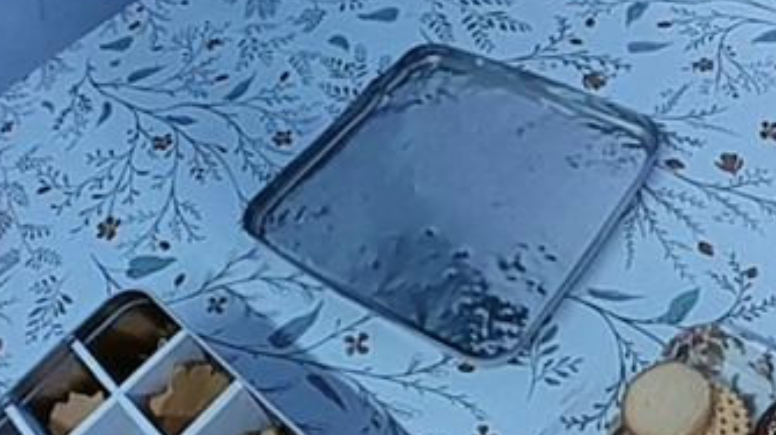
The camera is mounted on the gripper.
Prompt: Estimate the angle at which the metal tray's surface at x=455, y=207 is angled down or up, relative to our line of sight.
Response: 41° up

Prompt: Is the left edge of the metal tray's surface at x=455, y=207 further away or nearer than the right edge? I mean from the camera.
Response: further away

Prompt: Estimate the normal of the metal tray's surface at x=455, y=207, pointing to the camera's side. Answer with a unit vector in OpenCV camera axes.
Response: (-0.20, -0.64, -0.75)

